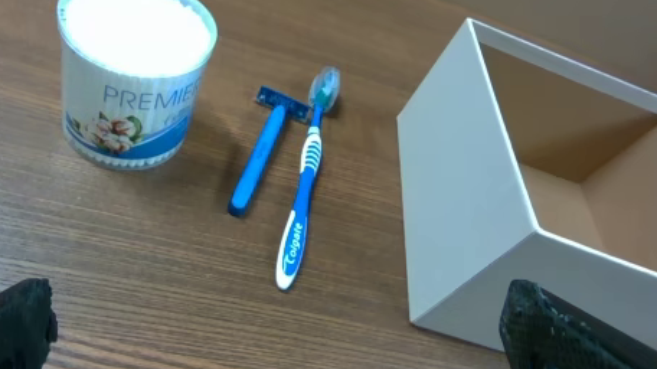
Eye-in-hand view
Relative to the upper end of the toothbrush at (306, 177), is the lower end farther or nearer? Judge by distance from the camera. Nearer
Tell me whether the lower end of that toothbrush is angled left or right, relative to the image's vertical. Left
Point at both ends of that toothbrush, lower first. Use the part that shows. (285, 290) and (327, 67)
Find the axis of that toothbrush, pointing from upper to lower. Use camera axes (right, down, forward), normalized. [-0.11, 0.75, -0.66]
